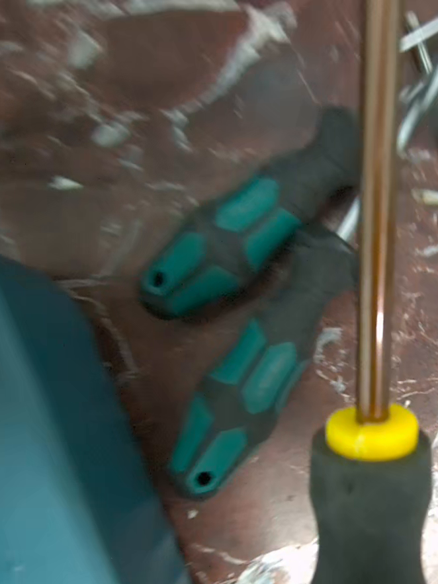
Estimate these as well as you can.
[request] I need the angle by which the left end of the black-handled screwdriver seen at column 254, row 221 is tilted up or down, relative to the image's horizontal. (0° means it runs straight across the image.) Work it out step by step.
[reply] Ends: left column 147, row 309; right column 363, row 132
Result: Down by 39°
